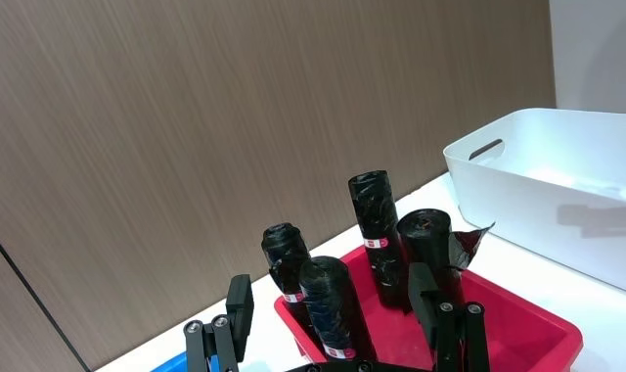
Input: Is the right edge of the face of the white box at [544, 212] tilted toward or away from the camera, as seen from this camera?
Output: Toward the camera.
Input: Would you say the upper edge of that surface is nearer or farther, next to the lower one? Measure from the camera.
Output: Nearer.
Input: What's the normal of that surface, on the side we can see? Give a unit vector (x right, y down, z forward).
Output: [-0.83, 0.48, -0.28]
